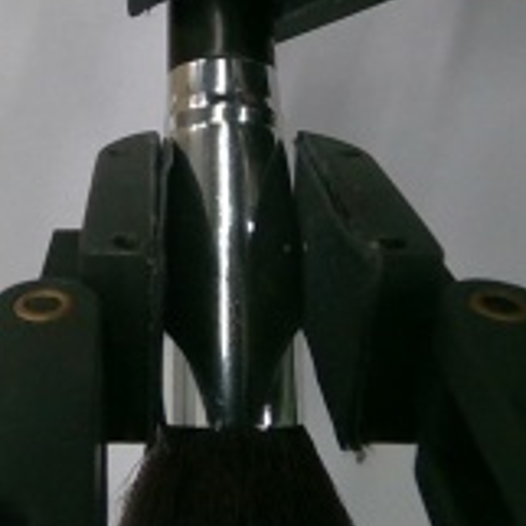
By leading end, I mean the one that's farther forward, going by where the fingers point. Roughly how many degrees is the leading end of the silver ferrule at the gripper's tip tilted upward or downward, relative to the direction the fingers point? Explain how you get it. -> Ends: upper (220, 60); lower (240, 425)
Axis, lower to upper (right, down, forward): [-0.05, -1.00, -0.01]
Fingers: [-0.14, -0.44, 0.89]
Result: up by 64 degrees
